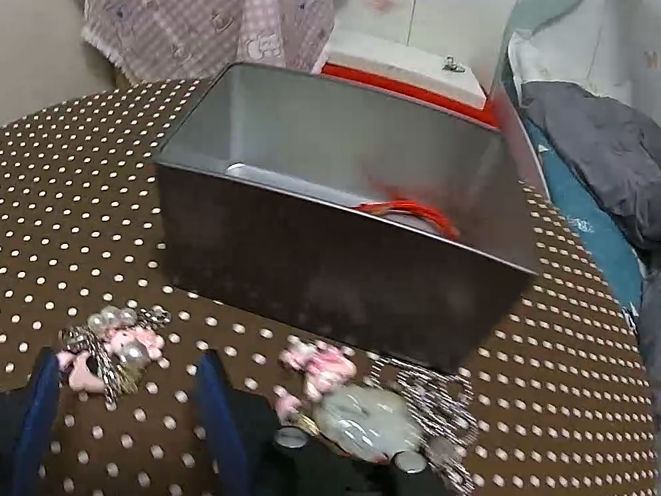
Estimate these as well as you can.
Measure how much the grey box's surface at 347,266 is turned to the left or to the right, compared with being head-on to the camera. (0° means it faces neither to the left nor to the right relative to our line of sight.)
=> To the left by 12 deg
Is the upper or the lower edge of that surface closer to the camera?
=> The upper edge
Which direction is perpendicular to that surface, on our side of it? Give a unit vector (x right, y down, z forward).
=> x=-0.17, y=0.69, z=-0.71
